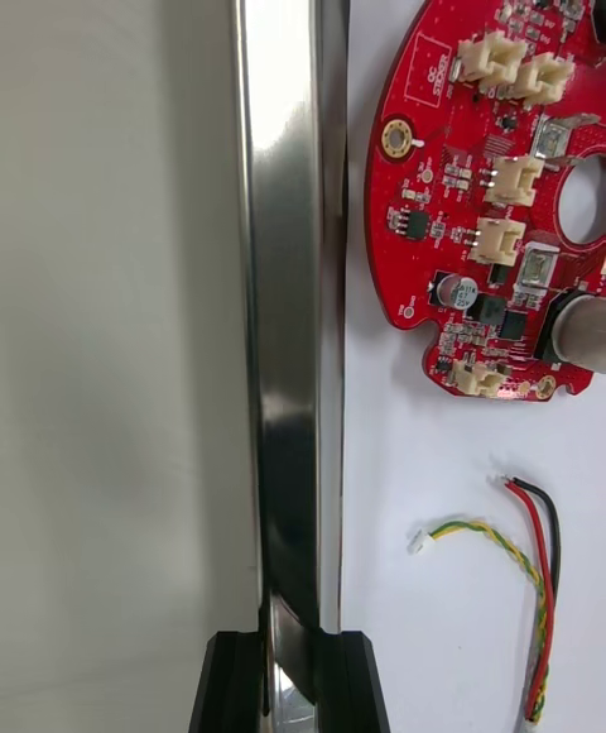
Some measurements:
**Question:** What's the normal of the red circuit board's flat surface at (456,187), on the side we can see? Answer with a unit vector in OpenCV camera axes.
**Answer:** (0.31, 0.26, -0.91)

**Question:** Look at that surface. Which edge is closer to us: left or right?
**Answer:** Left

